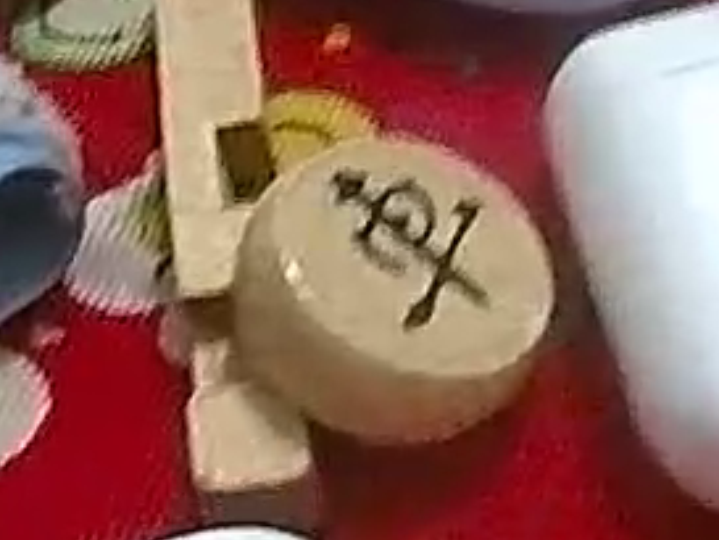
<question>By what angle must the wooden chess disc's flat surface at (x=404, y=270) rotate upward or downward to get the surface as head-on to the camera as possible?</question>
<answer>turn it 36 deg down</answer>
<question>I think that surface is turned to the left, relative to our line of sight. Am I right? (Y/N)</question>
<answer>N</answer>
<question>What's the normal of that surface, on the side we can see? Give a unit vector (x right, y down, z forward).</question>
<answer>x=0.30, y=-0.56, z=-0.77</answer>
